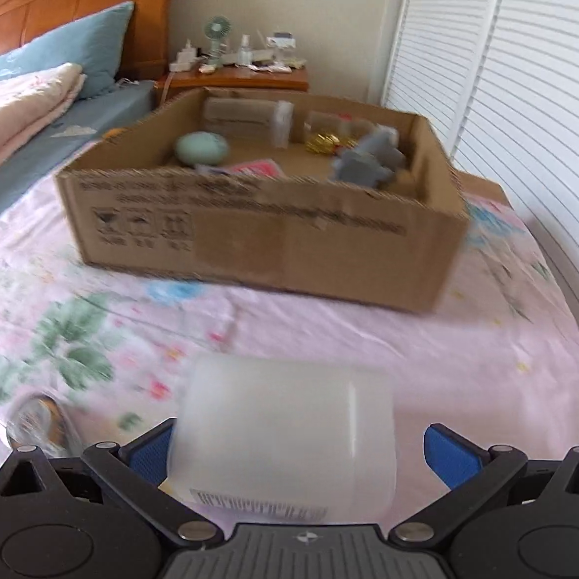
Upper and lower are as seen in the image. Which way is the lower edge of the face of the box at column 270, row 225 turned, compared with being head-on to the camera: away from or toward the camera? away from the camera
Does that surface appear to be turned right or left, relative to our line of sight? left
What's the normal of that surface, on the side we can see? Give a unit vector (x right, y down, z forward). [-0.16, 0.66, -0.73]
